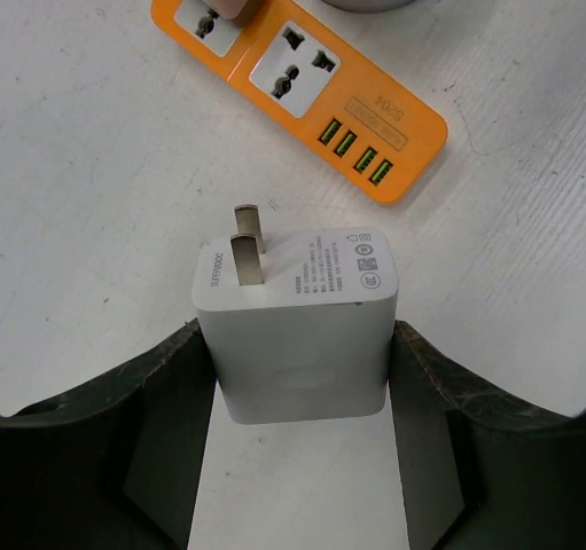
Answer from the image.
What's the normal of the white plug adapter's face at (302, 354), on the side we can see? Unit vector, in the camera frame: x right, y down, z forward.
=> x=0.00, y=0.67, z=-0.75
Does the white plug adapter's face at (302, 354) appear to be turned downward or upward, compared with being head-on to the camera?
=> downward
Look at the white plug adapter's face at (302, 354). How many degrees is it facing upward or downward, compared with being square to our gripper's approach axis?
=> 8° upward
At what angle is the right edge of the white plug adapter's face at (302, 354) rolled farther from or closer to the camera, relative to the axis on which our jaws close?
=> 3° farther from the camera
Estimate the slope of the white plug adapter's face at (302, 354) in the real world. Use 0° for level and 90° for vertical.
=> 37°
